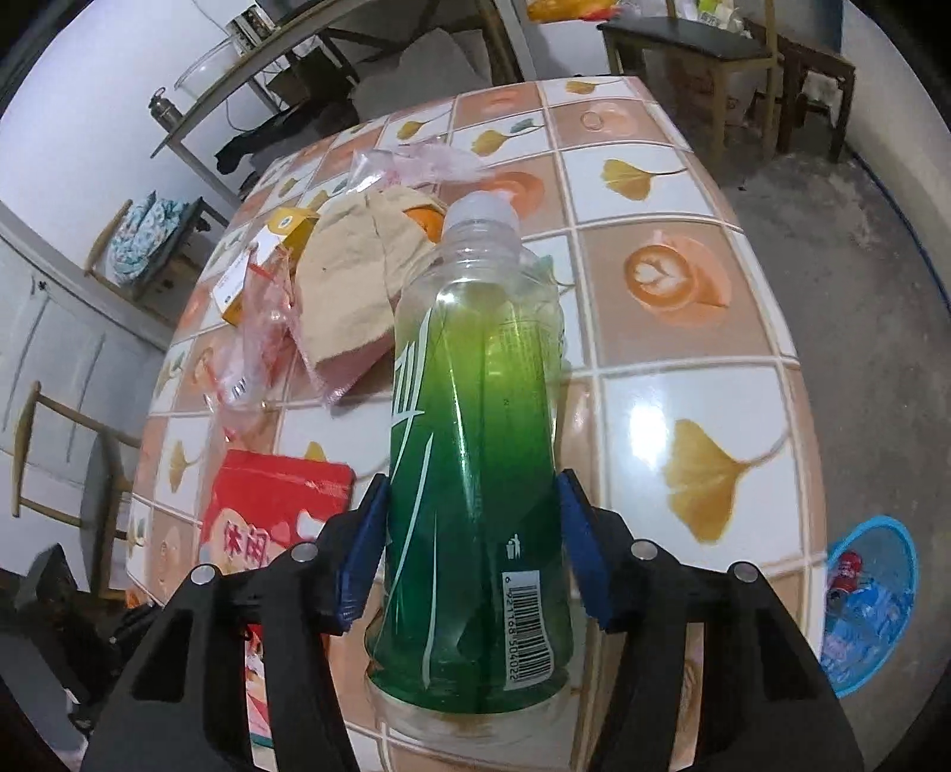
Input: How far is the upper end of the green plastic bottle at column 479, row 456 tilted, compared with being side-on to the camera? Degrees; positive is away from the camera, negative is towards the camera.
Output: 26
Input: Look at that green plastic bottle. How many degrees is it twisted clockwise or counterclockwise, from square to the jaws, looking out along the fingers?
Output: Clockwise by 4°
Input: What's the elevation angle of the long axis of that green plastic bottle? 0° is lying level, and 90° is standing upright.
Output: 2°
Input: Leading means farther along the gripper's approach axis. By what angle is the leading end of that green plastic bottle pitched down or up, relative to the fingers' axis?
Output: Up by 51°
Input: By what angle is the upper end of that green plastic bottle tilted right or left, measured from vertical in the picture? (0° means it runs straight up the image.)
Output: Right by 3°
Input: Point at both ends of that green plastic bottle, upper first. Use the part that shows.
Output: column 492, row 193 and column 463, row 715
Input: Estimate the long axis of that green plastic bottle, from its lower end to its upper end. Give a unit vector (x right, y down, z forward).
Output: x=0.06, y=-0.90, z=0.43
